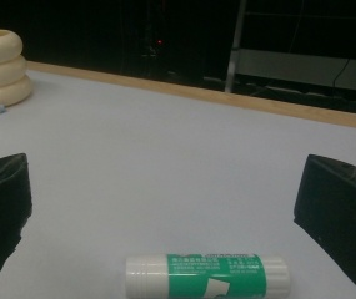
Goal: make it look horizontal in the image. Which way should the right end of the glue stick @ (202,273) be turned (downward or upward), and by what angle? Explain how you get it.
Ends: right (288,274); left (125,272)
Result: Turn it 1 degree up.
